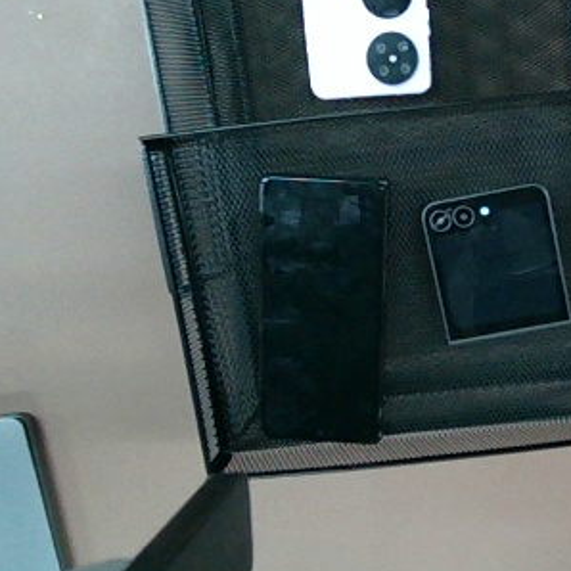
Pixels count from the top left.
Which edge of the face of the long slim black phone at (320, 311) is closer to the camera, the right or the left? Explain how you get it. Normal (right, down, forward): (-0.28, 0.26, -0.92)
Result: The right edge.
